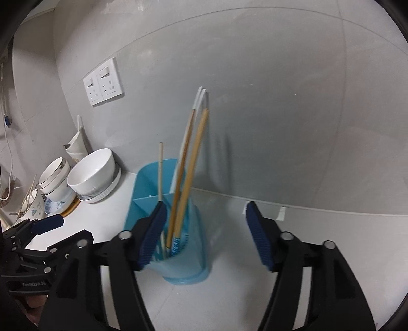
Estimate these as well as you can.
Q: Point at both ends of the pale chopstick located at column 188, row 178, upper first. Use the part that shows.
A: column 206, row 108 and column 173, row 249
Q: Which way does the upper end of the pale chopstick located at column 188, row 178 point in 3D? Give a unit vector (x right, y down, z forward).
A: [0.24, -0.97, -0.03]
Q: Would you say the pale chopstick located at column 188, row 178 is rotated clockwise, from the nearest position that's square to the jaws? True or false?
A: true
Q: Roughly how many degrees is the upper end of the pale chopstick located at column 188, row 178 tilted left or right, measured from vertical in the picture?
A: right by 13 deg
